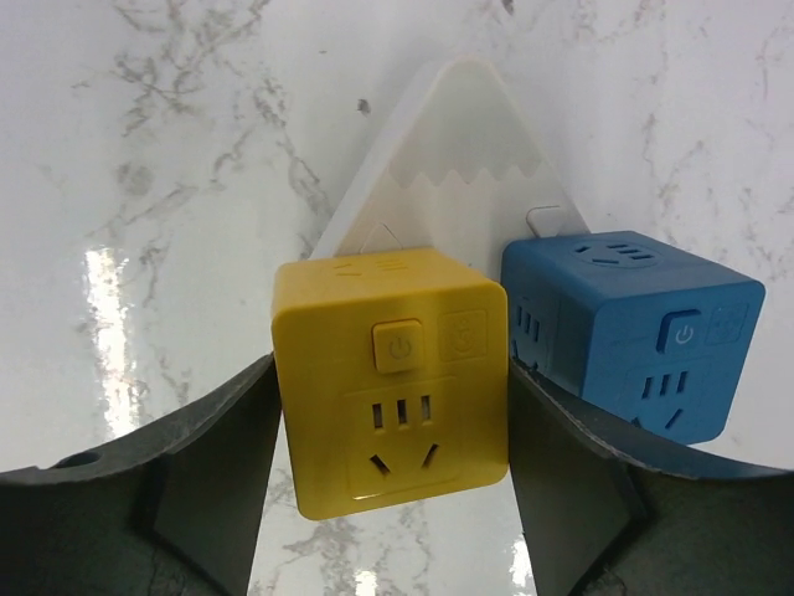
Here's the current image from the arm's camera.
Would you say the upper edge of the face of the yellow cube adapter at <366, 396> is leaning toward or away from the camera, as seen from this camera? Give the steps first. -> Normal (right, down, forward): x=0.21, y=0.21, z=-0.96
Result: Toward the camera.
